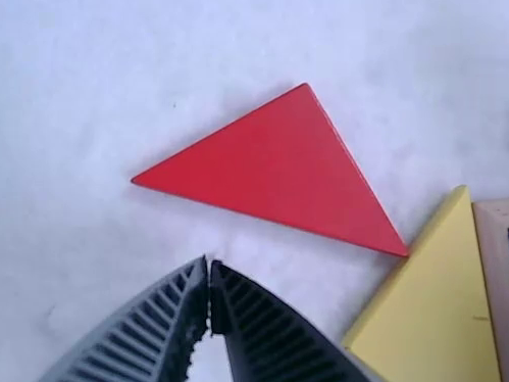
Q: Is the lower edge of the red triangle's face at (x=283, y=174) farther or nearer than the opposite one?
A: nearer
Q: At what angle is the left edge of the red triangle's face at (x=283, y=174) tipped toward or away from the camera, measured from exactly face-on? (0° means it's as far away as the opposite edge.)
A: 6° toward the camera
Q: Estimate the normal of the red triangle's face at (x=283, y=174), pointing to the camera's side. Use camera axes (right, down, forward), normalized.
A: (0.05, -0.12, -0.99)
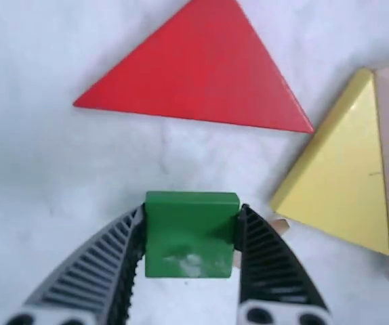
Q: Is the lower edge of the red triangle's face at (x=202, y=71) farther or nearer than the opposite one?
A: farther
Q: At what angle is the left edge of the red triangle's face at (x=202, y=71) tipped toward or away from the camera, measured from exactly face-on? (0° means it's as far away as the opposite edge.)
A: 5° toward the camera
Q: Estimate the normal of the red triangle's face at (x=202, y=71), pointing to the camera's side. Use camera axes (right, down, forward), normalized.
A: (0.06, 0.42, -0.91)
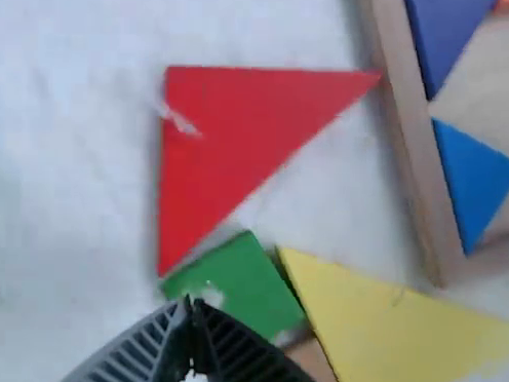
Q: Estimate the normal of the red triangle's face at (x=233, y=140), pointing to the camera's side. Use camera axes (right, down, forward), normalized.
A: (0.05, 0.00, -1.00)
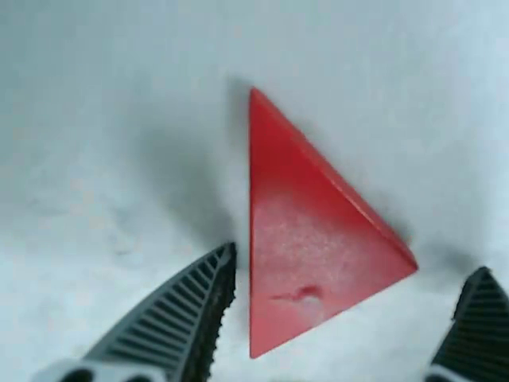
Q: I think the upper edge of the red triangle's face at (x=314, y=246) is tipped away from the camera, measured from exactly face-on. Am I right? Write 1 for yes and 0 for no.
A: 0
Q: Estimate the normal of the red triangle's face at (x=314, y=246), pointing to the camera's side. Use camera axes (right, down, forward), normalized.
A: (-0.13, 0.47, -0.87)
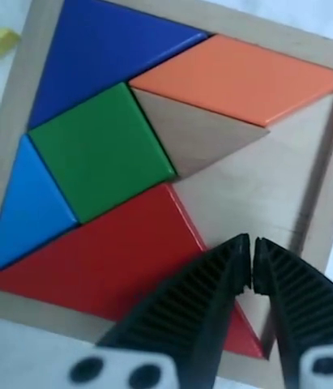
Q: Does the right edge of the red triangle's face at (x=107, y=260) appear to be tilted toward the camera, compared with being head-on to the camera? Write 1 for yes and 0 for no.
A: 1
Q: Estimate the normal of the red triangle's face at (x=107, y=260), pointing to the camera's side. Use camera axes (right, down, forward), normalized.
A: (-0.20, 0.03, -0.98)
